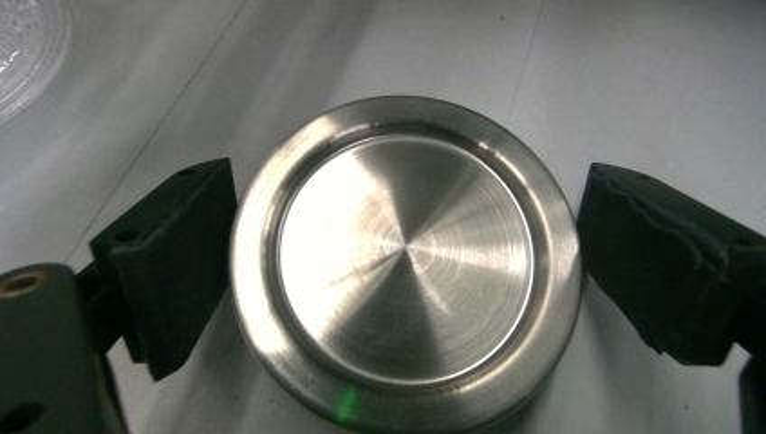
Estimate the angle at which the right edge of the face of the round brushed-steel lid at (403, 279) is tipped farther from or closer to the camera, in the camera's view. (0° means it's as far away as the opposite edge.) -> 4 degrees farther.
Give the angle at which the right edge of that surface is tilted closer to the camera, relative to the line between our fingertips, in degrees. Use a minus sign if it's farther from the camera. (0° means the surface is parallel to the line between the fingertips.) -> -1
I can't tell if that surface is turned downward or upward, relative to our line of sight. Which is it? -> Up.
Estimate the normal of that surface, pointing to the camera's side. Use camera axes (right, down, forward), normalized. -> (0.01, -0.33, -0.94)
